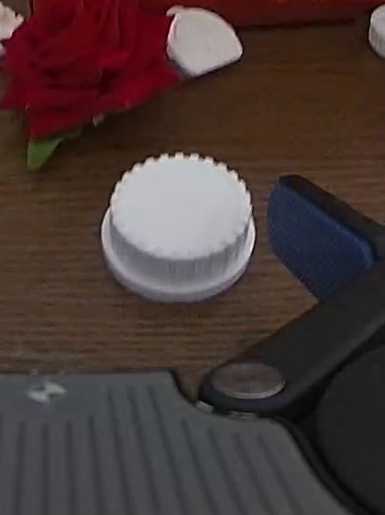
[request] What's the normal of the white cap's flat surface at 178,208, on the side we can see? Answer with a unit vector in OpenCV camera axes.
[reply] x=0.08, y=-0.59, z=-0.80
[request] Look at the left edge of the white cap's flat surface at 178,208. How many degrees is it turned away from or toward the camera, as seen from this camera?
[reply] 5 degrees toward the camera.
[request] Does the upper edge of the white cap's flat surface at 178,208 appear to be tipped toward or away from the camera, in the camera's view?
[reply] Away from the camera.
